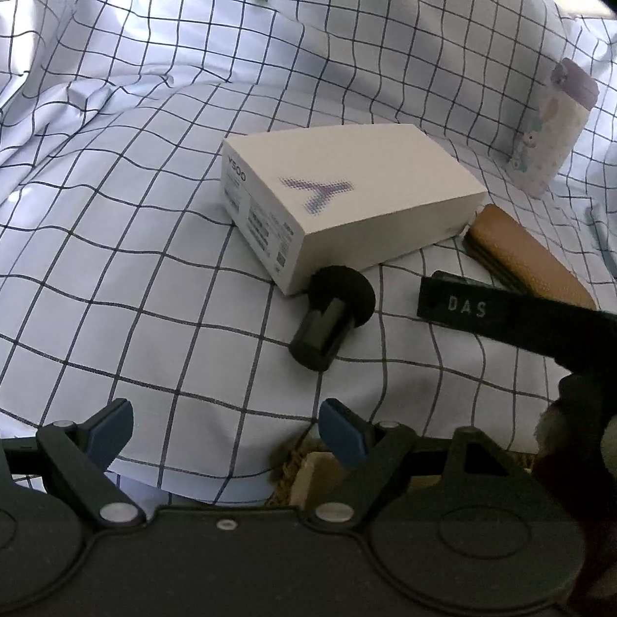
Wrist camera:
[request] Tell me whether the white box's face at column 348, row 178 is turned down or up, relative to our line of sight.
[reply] Up
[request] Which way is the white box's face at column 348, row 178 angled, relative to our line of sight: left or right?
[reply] Right
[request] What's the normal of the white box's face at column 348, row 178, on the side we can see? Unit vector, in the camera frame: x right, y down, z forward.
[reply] [0.25, -0.54, -0.80]
